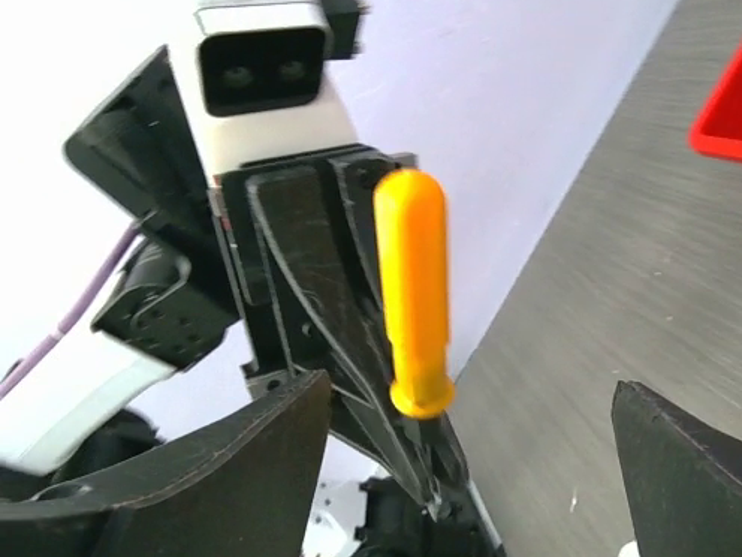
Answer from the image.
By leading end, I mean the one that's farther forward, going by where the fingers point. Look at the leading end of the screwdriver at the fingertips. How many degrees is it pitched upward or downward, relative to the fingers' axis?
up by 72 degrees
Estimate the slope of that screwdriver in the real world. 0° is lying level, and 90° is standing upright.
34 degrees
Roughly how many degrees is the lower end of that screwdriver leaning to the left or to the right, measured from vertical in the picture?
right by 5 degrees
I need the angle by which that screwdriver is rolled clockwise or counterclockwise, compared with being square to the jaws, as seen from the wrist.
CCW by 2 degrees
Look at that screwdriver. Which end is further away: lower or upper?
lower
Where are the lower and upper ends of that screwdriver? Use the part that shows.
<428, 452> and <401, 169>
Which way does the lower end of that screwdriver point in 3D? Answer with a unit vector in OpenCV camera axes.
x=0.11, y=0.87, z=0.48
